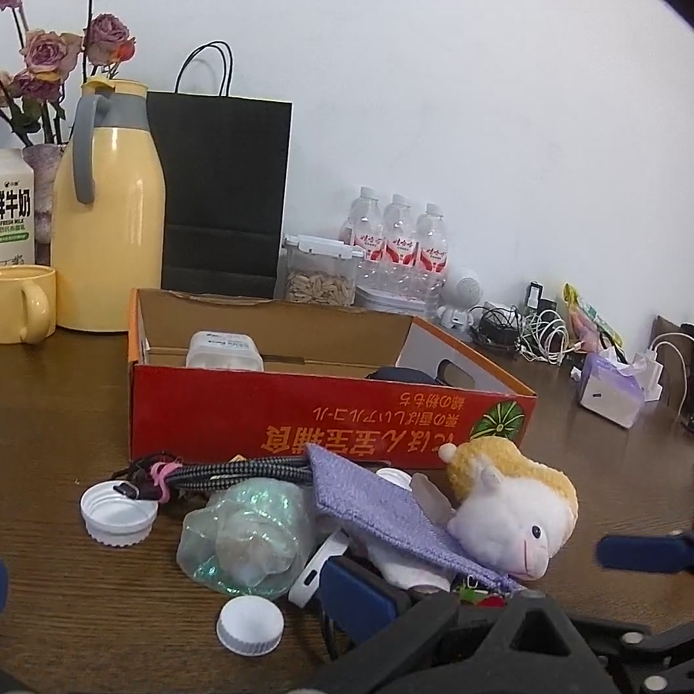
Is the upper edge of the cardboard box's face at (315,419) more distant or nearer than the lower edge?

Nearer.

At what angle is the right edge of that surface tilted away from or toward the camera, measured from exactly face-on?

Away from the camera by 21 deg.

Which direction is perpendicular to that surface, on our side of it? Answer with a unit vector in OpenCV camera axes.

x=0.37, y=0.37, z=-0.85

